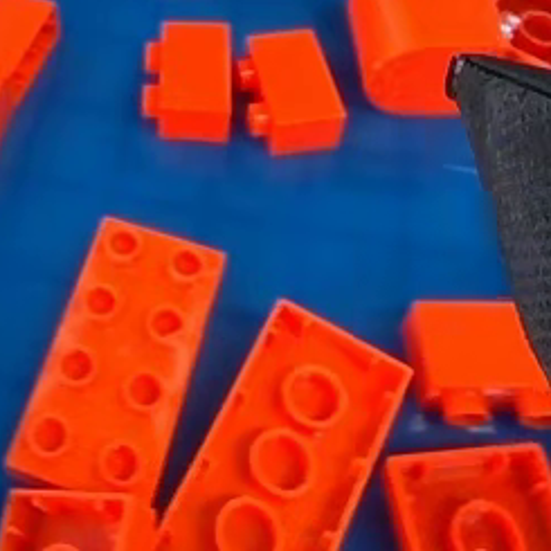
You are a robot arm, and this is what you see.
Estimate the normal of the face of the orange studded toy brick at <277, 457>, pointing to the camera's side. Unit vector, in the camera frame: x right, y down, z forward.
[0.08, -0.46, -0.88]
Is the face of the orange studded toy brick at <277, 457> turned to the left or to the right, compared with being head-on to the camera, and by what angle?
right by 5°
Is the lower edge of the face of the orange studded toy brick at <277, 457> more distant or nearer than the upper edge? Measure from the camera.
nearer
